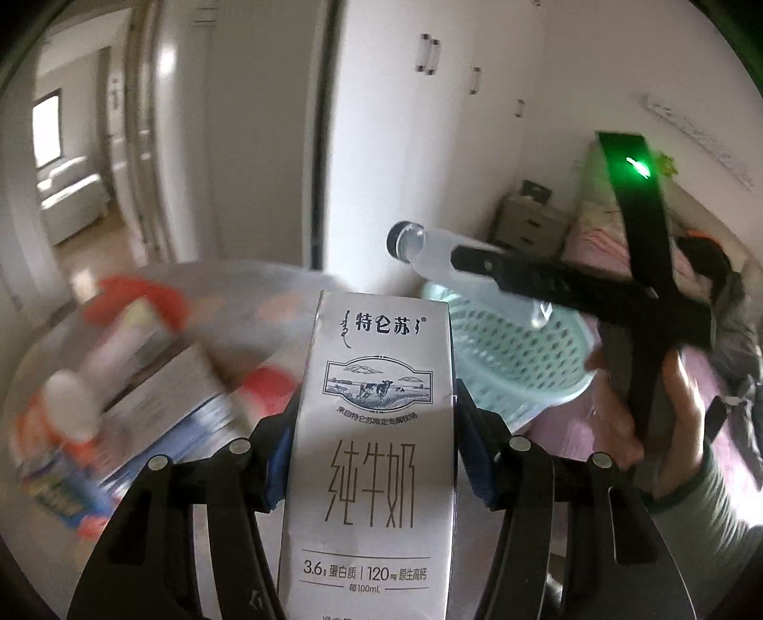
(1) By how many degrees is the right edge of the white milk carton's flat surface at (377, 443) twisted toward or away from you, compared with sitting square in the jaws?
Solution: away from me by 2°
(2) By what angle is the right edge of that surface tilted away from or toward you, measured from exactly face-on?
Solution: away from me by 2°
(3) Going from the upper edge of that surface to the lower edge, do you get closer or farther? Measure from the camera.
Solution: closer
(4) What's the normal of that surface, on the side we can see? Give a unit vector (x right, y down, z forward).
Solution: x=0.05, y=-0.63, z=-0.77
